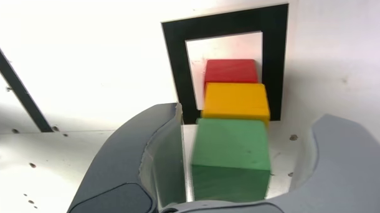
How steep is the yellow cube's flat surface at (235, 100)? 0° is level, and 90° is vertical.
87°
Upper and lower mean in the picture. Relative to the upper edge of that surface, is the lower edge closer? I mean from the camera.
yep
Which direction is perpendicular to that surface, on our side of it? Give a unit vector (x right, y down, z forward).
(-0.07, -0.81, -0.58)
